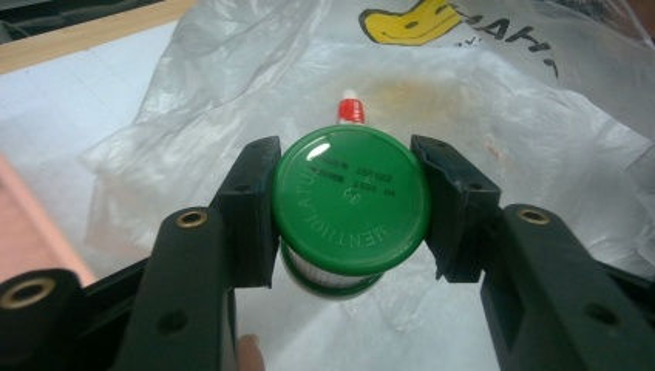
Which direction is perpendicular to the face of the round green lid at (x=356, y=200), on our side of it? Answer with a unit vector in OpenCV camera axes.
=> (0.07, -0.38, -0.92)
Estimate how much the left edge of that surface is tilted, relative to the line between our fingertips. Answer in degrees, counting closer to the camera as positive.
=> 4
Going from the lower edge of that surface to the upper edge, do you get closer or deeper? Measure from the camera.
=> deeper
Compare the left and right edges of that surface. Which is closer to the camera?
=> left
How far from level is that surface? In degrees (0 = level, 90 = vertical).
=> 15°
